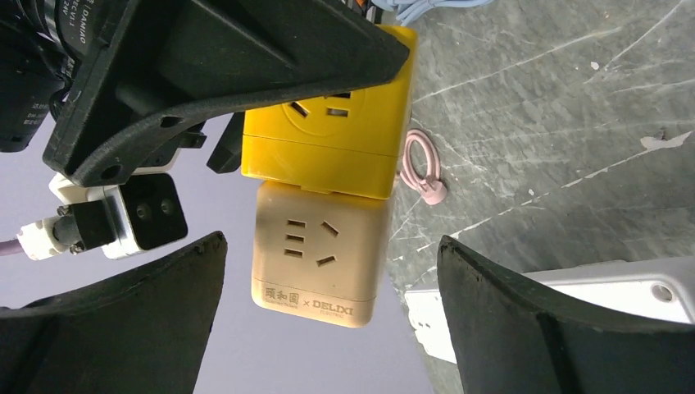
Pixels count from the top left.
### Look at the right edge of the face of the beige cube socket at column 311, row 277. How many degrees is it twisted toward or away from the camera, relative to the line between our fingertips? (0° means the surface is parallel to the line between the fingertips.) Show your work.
Normal (right, down, forward): [-0.23, 0.19, -0.95]
Line between the fingertips: [1.00, 0.01, 0.00]
Result: Toward by 13°.

